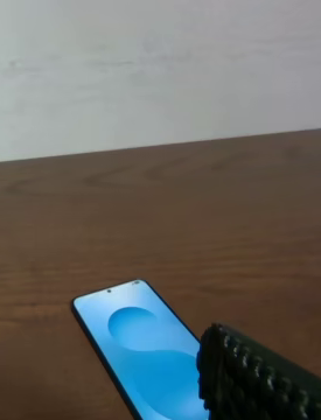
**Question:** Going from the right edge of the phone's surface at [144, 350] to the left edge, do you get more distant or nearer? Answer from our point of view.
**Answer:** nearer

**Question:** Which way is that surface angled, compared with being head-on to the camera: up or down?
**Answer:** up

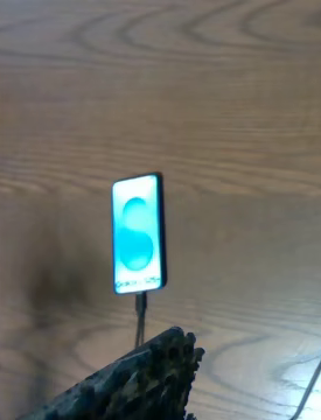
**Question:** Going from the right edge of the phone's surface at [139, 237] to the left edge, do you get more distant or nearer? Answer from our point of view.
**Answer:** more distant

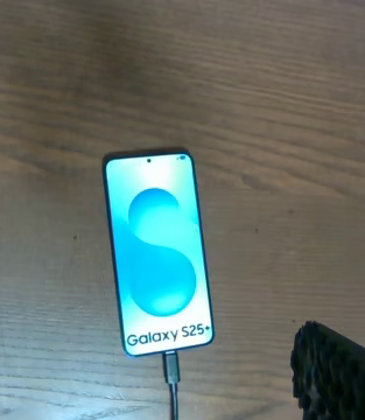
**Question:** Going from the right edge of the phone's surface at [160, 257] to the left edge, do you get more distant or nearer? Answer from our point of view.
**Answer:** nearer

